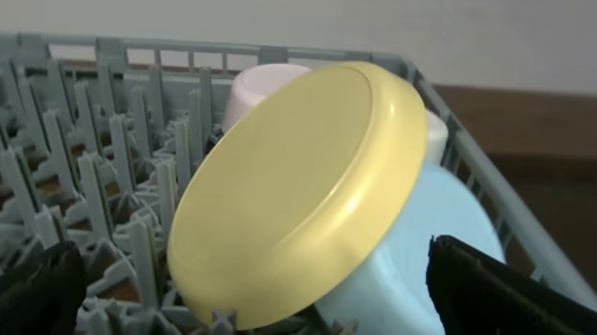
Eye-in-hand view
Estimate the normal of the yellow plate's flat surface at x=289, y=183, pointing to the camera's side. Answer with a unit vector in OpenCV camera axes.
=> [-0.59, -0.62, -0.51]
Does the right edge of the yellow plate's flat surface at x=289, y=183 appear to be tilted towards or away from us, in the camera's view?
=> Towards.
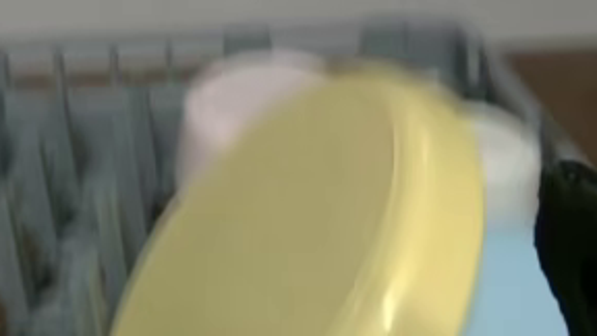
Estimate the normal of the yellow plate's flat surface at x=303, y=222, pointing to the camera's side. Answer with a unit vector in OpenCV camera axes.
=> [-0.67, -0.56, -0.48]
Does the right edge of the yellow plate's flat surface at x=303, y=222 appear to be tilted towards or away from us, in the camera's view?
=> Towards.
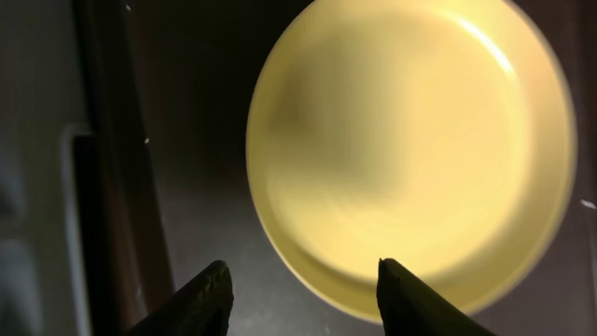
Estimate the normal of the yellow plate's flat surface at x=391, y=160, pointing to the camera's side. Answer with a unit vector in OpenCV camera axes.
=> [0.14, 0.05, -0.99]
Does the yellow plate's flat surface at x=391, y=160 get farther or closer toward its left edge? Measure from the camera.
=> Closer.
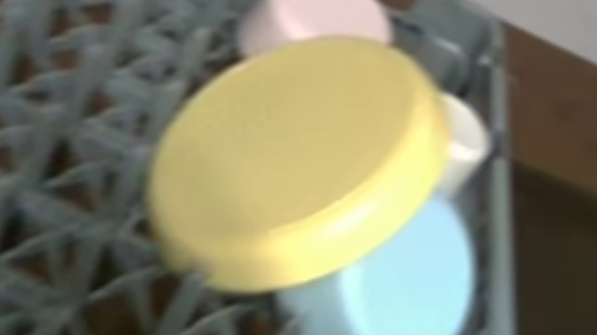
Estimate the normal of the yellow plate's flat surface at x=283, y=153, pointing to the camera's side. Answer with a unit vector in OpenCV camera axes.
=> [-0.34, -0.66, -0.66]
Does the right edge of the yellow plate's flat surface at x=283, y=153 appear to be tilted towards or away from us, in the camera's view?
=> Towards.
